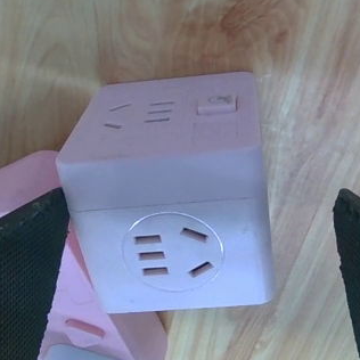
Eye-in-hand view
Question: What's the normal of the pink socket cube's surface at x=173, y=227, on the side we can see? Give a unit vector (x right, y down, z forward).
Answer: (-0.13, 0.51, -0.85)

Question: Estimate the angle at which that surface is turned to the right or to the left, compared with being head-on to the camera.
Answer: 10° to the left

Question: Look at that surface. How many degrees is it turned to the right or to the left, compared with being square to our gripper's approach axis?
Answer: 3° to the left

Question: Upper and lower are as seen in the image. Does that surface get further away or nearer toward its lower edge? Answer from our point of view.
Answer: Further away

